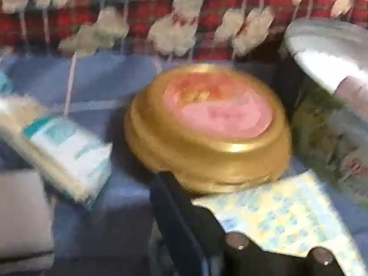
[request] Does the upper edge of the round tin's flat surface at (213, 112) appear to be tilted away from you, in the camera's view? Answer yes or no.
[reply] Yes
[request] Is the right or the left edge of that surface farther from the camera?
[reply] The right edge
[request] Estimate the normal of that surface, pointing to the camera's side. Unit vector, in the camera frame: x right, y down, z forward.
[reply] x=0.20, y=-0.74, z=-0.64
